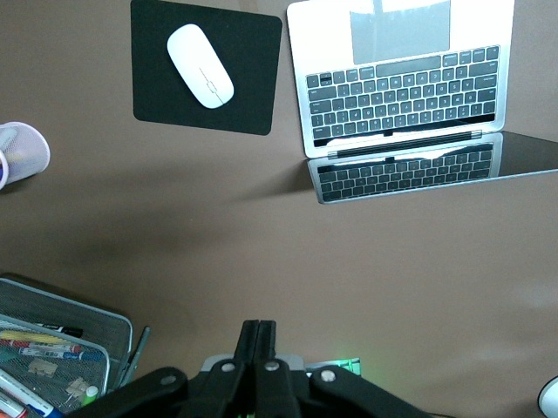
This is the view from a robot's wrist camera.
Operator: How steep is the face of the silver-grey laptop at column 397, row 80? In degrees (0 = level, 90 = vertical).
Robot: 1°
